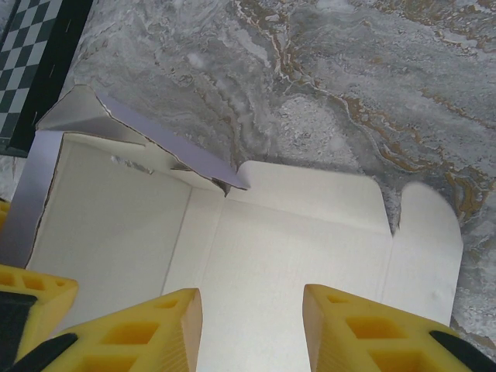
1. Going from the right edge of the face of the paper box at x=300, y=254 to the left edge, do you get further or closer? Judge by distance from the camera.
further
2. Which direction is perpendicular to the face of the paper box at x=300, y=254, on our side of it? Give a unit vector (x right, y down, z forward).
(-0.47, -0.26, -0.84)
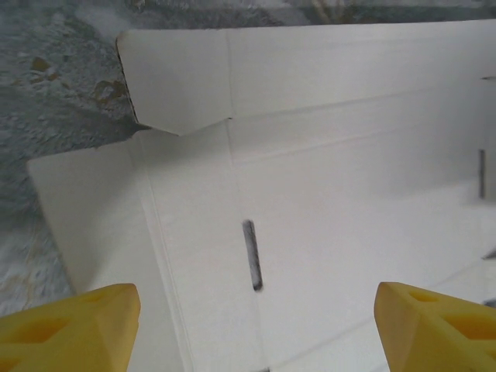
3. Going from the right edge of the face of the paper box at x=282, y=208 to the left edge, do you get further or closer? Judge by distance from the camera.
closer
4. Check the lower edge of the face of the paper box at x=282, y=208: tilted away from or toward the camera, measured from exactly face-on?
away
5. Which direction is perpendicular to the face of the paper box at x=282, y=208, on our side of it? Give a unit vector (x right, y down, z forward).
(0.39, 0.13, -0.91)
